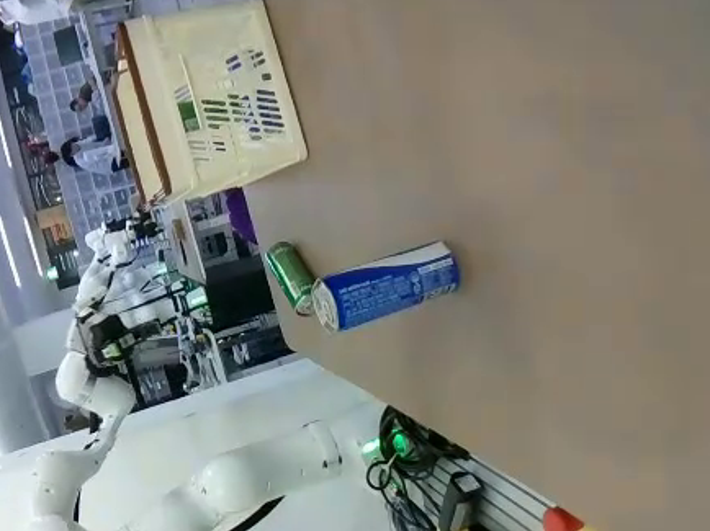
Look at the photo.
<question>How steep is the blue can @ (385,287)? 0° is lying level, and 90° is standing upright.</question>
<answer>85°</answer>
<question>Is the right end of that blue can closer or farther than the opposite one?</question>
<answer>farther</answer>
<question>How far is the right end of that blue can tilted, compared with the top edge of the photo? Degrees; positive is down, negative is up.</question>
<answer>-20</answer>
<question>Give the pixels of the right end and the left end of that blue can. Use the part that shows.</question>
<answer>(456,262) and (315,312)</answer>
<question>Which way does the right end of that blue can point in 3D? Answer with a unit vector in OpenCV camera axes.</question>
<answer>x=0.89, y=-0.31, z=0.33</answer>
